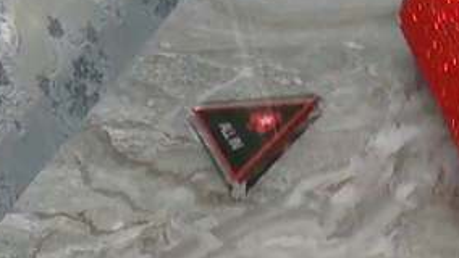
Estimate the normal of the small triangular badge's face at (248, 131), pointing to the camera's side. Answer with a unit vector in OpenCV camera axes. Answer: x=-0.21, y=-0.76, z=-0.61
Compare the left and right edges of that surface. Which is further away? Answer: The left edge.
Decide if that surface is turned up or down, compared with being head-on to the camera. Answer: Up.
